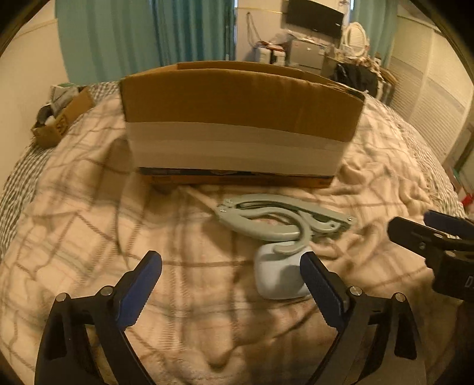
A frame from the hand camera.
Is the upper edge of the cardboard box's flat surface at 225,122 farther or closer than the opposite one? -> Closer.
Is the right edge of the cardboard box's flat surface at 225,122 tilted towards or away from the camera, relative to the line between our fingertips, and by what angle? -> Towards the camera by 1°.
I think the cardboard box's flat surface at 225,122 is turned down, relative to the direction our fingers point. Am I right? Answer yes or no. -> Yes.
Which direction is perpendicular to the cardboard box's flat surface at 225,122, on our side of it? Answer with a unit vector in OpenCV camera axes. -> [0.01, 0.67, -0.74]
